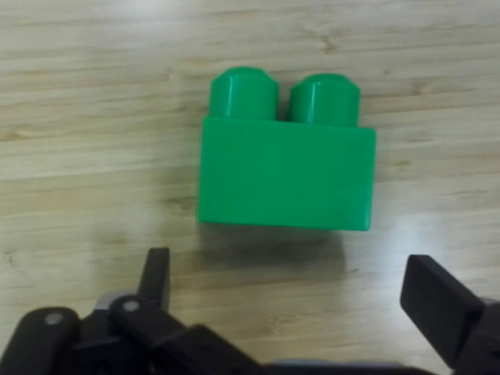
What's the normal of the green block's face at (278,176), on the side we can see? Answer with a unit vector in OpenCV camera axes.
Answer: x=0.14, y=0.01, z=-0.99
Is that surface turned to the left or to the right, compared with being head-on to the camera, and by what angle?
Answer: 11° to the right
